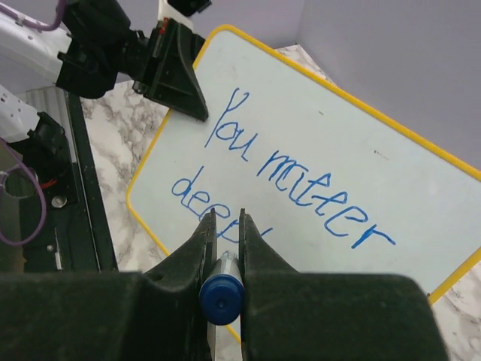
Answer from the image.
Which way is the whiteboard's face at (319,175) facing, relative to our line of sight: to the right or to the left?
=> To the left.
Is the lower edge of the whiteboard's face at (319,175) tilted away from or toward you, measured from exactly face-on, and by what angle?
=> Toward me by 3°.
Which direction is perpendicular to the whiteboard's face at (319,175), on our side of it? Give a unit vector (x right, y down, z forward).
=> x=-0.48, y=-0.03, z=-0.87
